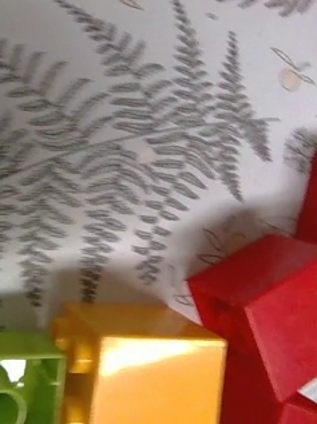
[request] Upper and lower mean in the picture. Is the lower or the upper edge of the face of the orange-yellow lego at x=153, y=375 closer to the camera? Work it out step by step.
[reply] Normal (right, down, forward): (0.48, 0.13, -0.87)
Result: The upper edge
